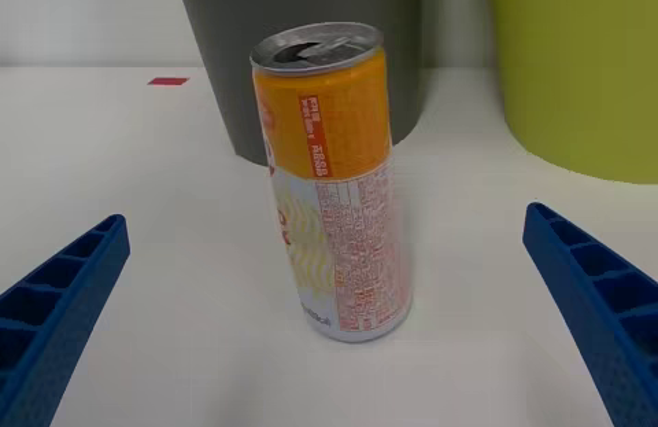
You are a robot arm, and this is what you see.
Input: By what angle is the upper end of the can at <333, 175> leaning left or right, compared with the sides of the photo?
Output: 9° left
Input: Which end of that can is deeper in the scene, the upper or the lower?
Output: lower
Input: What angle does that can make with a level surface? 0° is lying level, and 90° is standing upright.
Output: 89°
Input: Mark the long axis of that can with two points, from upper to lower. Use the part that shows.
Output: <308, 25> and <360, 341>
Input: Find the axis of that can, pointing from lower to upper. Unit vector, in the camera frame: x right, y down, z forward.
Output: x=-0.14, y=-0.78, z=-0.60
